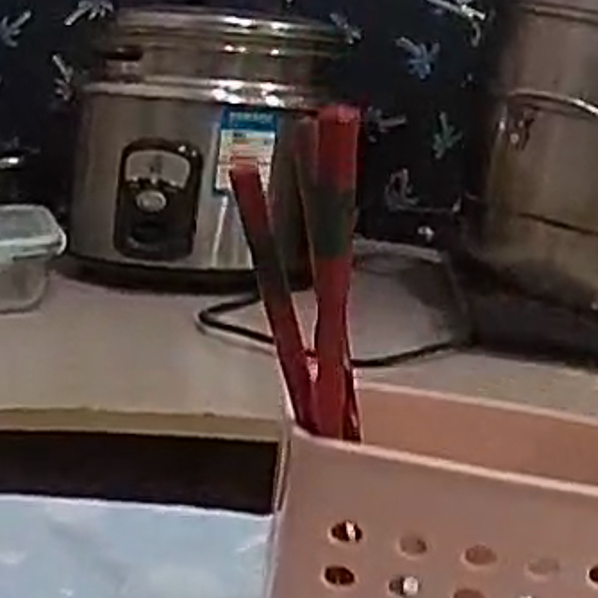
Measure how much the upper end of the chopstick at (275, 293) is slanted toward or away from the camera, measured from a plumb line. 14 deg toward the camera
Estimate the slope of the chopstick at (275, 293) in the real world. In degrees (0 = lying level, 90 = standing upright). 67 deg
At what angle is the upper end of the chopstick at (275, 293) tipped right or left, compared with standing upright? 19 deg left
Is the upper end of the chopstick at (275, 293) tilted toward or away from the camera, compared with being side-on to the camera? toward the camera
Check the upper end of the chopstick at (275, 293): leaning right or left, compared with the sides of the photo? left
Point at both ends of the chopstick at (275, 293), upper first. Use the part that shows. (240, 158) and (310, 429)
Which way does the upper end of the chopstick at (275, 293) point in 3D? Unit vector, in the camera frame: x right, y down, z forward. x=-0.21, y=-0.87, z=-0.45
